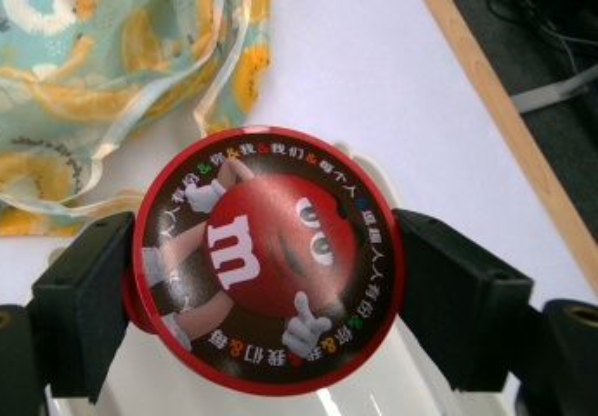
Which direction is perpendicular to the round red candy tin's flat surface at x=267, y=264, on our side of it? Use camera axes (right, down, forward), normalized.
(0.24, -0.21, -0.95)

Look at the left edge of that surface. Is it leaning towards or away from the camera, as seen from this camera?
towards

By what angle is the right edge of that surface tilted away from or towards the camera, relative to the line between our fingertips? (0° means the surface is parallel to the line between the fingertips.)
3° away

